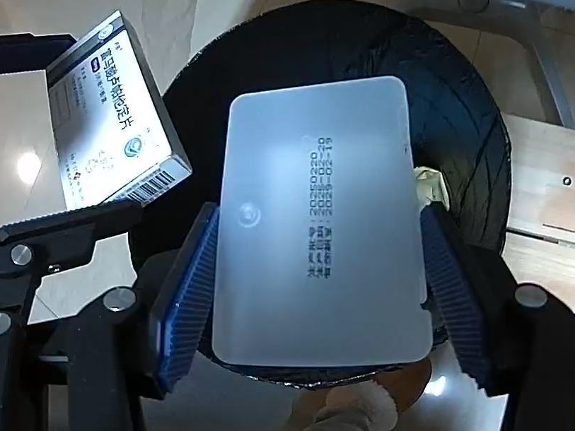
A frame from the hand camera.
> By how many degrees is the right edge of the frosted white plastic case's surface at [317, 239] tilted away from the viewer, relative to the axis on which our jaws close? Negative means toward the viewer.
-13
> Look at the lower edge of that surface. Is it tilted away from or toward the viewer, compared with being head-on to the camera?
Toward the viewer.
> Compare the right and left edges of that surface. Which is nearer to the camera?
The right edge.
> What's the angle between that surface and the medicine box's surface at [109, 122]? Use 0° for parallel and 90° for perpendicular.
3 degrees.
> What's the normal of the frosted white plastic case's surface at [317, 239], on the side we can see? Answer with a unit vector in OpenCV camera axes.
x=-0.29, y=-0.31, z=-0.91
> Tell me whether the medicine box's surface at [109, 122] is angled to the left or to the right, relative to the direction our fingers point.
To the left.
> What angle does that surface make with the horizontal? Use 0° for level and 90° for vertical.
7 degrees.
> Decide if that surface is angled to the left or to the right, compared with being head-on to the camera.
To the left.
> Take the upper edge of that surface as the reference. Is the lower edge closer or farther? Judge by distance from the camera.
Closer.
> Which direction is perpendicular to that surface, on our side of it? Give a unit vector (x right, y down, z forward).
x=-0.29, y=-0.26, z=-0.92
